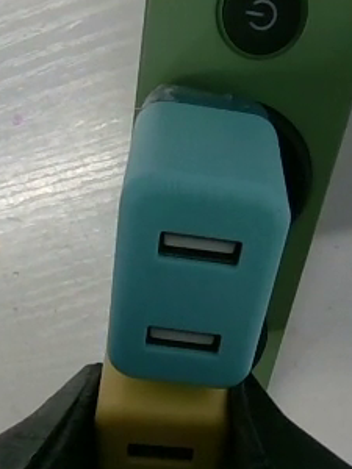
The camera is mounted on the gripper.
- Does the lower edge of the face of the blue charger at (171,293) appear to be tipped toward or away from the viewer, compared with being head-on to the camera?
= away
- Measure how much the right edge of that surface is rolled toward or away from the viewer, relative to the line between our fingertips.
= 2 degrees toward
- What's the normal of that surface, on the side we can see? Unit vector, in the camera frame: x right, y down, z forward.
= x=-0.06, y=0.45, z=-0.89
